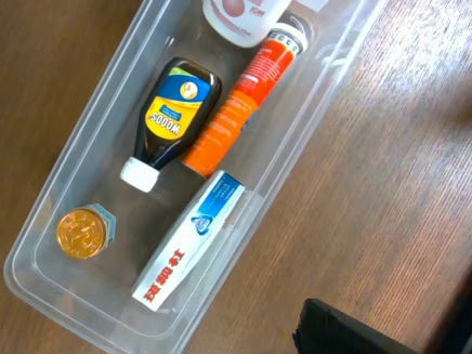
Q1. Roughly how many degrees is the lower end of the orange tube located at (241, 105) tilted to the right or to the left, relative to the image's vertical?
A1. 36 deg left.

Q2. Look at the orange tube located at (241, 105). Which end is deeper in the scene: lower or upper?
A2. Upper.

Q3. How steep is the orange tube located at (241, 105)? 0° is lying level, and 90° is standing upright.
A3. 0 deg.

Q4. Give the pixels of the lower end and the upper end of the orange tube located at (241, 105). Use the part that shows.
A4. (193, 170) and (296, 29)

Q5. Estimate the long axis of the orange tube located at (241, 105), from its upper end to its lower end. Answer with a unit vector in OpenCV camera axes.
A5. (-0.57, 0.81, -0.13)

